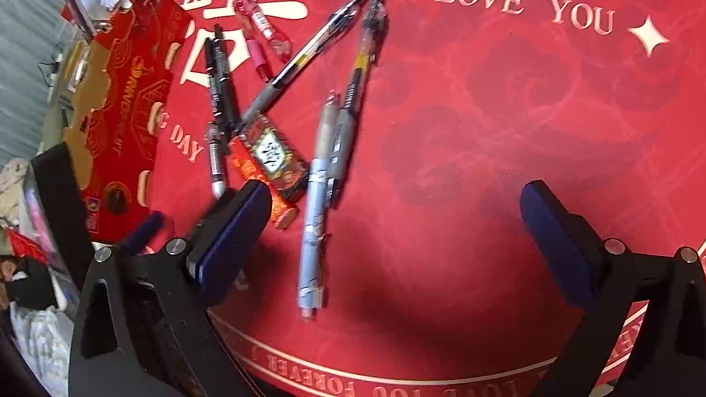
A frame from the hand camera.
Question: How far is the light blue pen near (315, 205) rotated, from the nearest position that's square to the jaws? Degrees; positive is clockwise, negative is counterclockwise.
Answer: 5

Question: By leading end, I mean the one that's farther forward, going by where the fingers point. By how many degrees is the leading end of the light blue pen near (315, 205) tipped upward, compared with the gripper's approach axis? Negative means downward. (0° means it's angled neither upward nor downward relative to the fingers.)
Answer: 54

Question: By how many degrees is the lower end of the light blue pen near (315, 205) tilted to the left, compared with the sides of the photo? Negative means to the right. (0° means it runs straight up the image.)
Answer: 6

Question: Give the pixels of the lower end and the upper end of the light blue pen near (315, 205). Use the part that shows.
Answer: (307, 318) and (331, 91)

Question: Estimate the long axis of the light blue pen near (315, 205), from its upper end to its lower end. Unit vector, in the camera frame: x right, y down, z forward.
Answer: (-0.10, 0.99, -0.02)

